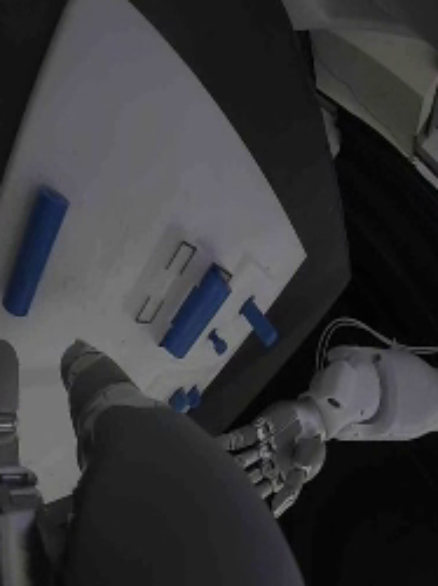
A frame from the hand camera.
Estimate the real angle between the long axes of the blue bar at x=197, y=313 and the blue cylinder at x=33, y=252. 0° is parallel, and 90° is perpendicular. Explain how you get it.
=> Ends: upper x=225, y=272; lower x=168, y=352
Axis, lower to upper (right, down, forward): x=0.66, y=-0.73, z=-0.20
Other ends: upper x=56, y=190; lower x=13, y=314
Other axis, lower to upper: x=0.62, y=-0.76, z=-0.17
Result: 3°
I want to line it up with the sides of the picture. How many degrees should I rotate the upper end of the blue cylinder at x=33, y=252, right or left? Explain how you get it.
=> Ends: upper x=56, y=190; lower x=13, y=314
Result: turn it 19° left
